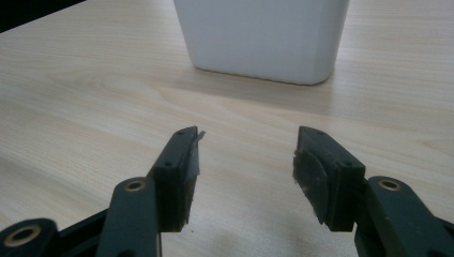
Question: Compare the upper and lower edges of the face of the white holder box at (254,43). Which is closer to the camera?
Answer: upper

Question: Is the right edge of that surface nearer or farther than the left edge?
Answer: nearer

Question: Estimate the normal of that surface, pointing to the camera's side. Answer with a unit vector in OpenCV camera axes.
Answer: (-0.44, 0.68, -0.59)

